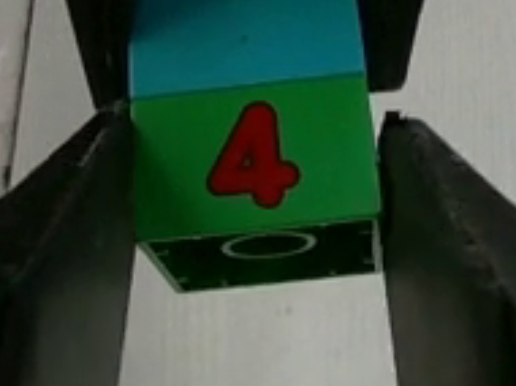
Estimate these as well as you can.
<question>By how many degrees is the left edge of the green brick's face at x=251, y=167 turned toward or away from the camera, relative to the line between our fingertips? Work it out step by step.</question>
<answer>Normal (right, down, forward): (-0.12, -0.26, -0.96)
Line between the fingertips: (1.00, 0.00, -0.02)
Result: 6 deg away from the camera.</answer>
